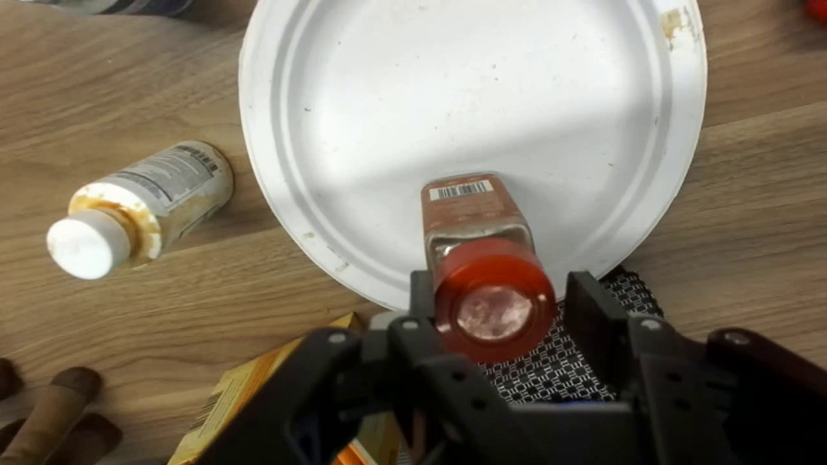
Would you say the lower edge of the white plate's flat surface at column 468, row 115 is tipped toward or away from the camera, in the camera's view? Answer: away
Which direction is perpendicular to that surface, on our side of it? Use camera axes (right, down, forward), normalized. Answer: (-0.11, 0.41, -0.91)
